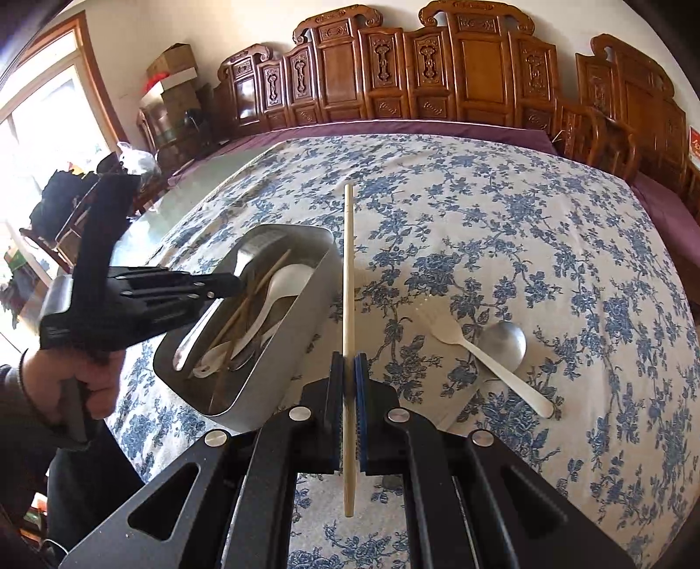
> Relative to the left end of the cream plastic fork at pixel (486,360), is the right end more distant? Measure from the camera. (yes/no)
No
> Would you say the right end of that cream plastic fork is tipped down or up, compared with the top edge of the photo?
Down
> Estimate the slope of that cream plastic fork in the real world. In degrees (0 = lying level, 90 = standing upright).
3 deg
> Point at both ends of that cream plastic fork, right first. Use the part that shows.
(552,414) and (417,306)
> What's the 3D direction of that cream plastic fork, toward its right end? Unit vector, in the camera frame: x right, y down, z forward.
[0.58, 0.48, -0.66]
